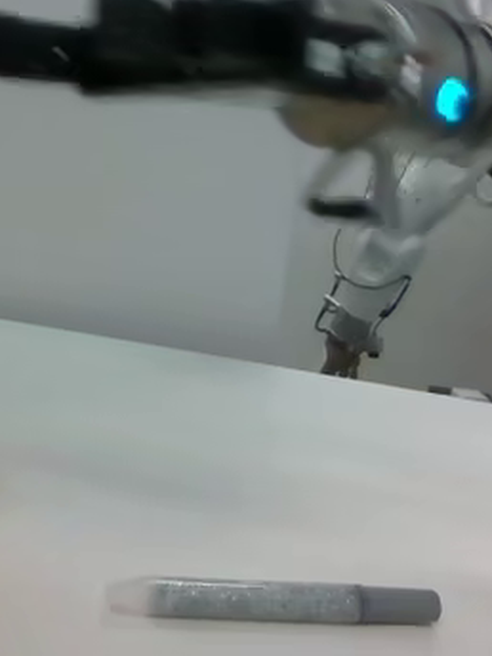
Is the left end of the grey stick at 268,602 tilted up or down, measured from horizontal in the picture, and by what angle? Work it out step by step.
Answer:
Ends: left 105,596; right 442,608
Result: Up by 2 deg
